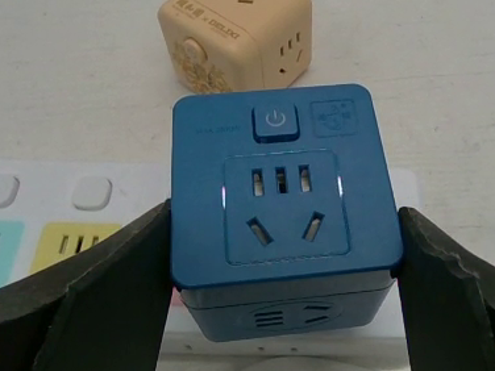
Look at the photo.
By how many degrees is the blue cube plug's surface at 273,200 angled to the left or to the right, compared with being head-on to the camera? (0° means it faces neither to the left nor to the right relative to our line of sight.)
Left by 1°
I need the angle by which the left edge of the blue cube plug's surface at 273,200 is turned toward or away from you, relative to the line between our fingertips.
Toward by 2°
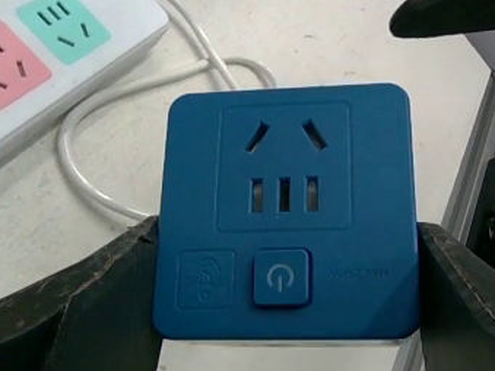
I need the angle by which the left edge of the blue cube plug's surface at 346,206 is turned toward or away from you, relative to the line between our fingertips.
Away by 6°
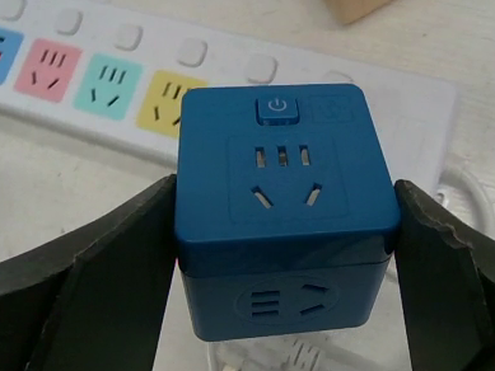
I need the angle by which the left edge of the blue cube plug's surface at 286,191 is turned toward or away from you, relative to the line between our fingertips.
Toward by 4°
